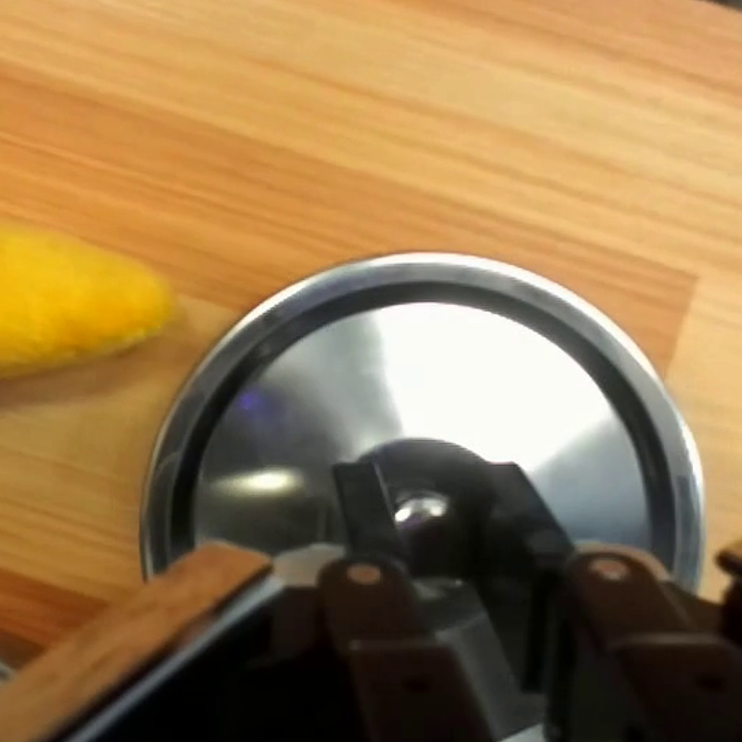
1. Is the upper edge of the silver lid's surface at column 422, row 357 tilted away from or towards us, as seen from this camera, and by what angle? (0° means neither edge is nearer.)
Towards by 3°.
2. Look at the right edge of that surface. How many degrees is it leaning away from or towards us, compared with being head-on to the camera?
Away by 8°.
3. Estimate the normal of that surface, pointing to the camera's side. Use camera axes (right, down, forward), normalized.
[0.09, 0.06, -0.99]
